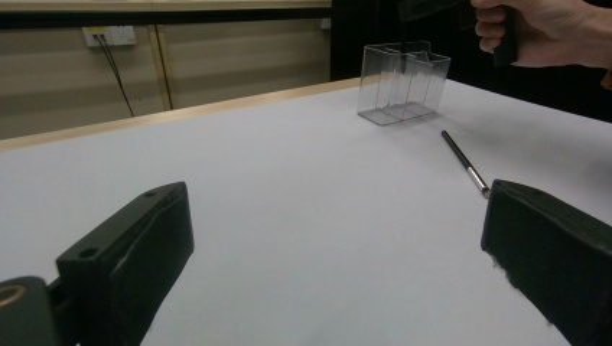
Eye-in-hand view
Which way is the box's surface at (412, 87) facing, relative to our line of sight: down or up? down
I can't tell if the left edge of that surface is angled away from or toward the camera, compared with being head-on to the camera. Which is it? toward
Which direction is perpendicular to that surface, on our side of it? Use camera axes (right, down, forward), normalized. [0.52, 0.48, -0.71]
